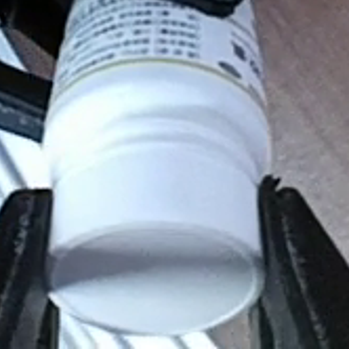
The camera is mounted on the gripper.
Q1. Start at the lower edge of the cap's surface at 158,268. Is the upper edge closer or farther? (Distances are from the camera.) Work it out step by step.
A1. Normal (right, down, forward): (0.02, 0.67, -0.74)
Result: closer

